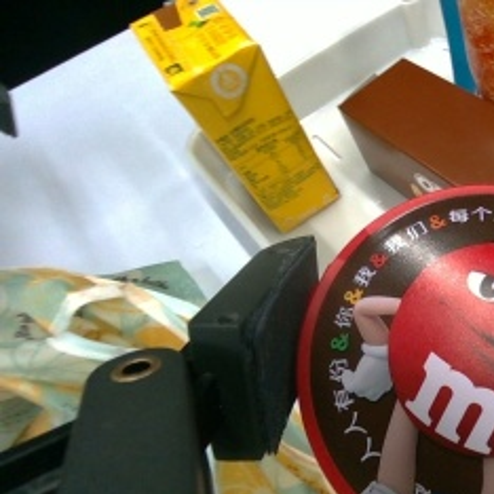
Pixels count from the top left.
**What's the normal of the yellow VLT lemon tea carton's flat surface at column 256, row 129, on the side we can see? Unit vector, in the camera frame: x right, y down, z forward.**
(0.33, 0.62, -0.71)

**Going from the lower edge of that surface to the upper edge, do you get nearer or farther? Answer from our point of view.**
nearer

